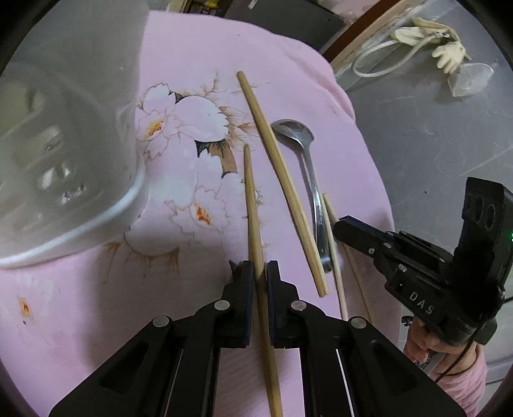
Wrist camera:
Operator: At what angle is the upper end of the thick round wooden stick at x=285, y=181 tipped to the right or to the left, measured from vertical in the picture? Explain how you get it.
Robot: Ends: upper x=237, y=72; lower x=324, y=295
Result: 21° to the left
